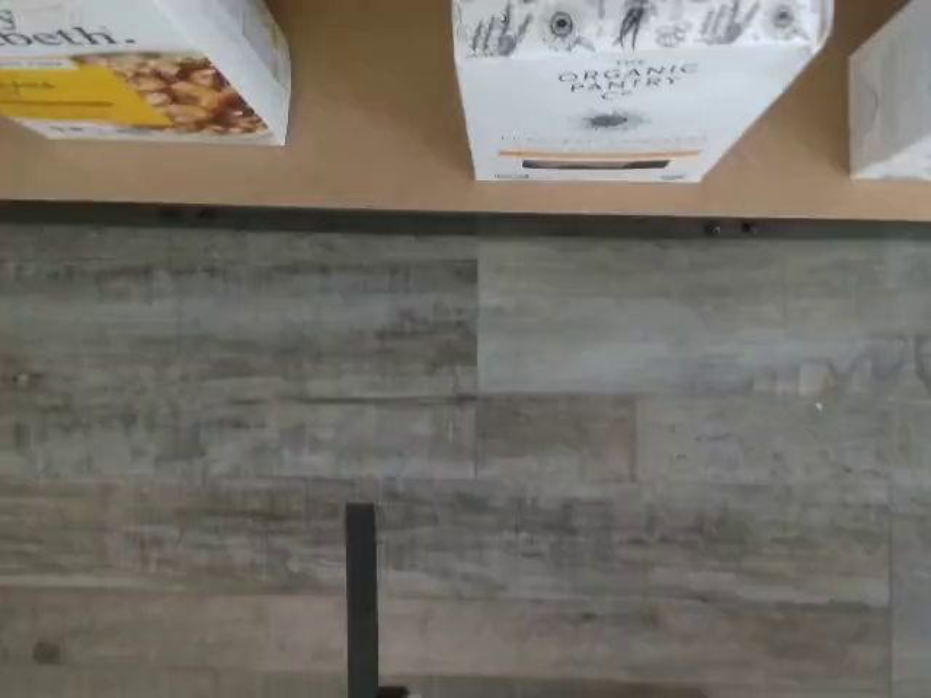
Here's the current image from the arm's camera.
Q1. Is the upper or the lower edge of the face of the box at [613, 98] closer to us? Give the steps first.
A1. Normal (right, down, forward): x=0.01, y=1.00, z=-0.06
Result: the upper edge

